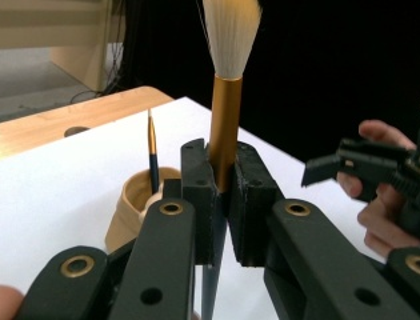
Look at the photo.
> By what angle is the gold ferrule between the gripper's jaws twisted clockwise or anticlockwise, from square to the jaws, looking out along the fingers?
Clockwise by 1 degree.
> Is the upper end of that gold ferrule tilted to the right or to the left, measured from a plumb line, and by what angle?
Left by 18 degrees.
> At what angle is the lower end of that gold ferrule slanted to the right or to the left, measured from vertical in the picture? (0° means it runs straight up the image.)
Left by 3 degrees.
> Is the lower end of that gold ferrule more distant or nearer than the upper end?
More distant.
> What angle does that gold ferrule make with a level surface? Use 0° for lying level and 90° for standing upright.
68 degrees.
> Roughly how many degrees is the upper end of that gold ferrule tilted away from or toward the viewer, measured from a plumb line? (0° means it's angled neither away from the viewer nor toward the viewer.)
Away by 13 degrees.
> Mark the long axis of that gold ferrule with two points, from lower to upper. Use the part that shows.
(220, 191) and (227, 77)
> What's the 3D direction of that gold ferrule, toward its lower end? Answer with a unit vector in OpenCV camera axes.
x=-0.04, y=0.94, z=0.34
